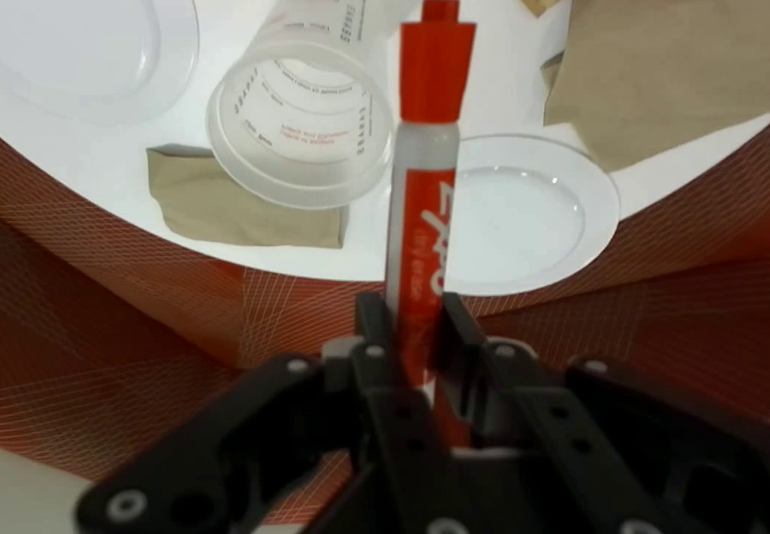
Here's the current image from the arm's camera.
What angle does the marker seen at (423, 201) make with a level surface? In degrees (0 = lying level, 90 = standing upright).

30°

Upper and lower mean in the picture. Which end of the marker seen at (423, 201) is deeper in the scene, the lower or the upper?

lower

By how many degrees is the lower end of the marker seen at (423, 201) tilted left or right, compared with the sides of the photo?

4° left

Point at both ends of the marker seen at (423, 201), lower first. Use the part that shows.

(409, 384) and (438, 0)

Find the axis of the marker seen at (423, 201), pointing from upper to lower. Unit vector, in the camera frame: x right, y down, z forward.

[-0.04, 0.91, 0.42]

